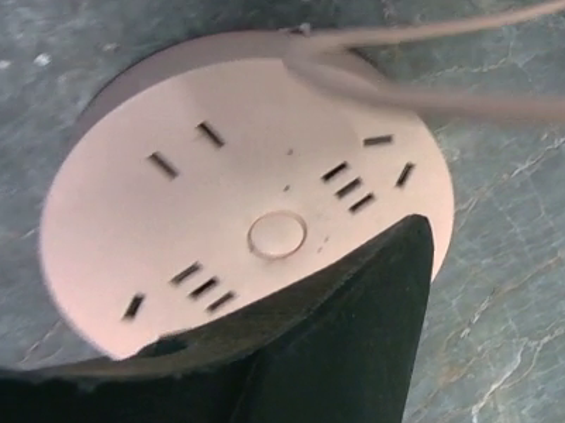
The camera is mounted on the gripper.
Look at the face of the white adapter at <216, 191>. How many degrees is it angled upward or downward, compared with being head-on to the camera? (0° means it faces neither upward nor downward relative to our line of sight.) 26° downward.
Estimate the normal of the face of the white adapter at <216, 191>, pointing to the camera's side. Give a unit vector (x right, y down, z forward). (0.10, 0.46, -0.88)
